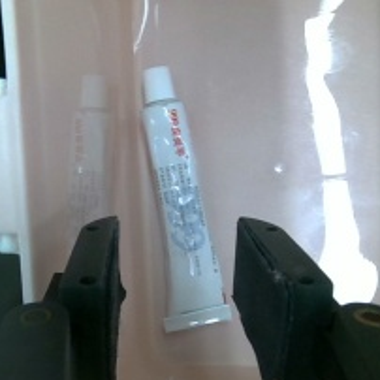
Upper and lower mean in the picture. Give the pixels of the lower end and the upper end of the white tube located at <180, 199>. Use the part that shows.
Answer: <201, 328> and <158, 67>
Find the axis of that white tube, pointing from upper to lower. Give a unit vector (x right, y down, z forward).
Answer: (0.16, 0.99, 0.06)
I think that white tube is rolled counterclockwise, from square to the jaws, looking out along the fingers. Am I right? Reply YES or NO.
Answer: YES
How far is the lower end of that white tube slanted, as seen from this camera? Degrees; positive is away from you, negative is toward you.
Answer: 5
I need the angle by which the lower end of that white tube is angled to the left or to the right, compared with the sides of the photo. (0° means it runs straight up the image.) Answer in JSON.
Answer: {"direction": "right", "degrees": 9}
